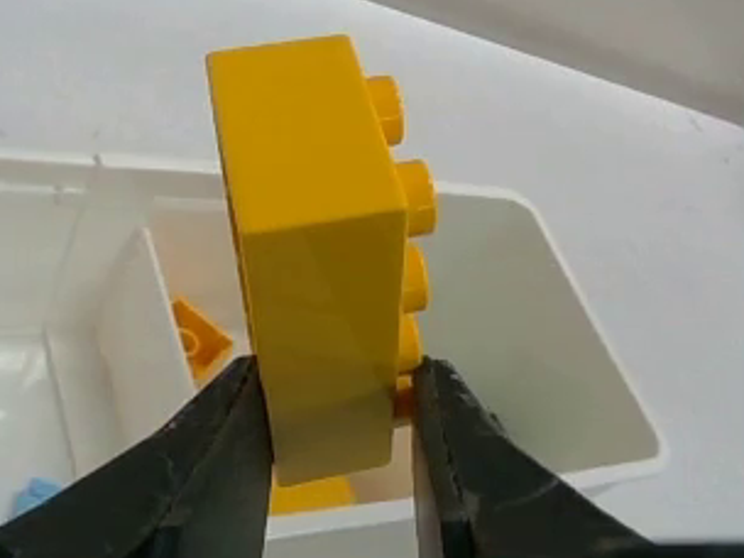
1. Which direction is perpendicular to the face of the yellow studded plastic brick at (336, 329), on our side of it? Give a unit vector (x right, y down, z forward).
x=0.14, y=0.81, z=-0.57
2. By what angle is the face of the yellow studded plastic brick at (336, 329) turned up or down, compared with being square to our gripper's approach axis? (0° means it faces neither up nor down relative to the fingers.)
4 degrees down
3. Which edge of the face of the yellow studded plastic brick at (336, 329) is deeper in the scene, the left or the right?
The right edge
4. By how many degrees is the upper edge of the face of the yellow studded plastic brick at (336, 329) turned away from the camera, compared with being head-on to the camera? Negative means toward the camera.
-57
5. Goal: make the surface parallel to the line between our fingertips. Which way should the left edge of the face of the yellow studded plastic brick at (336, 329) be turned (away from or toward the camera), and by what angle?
Turn it 9 degrees away from the camera
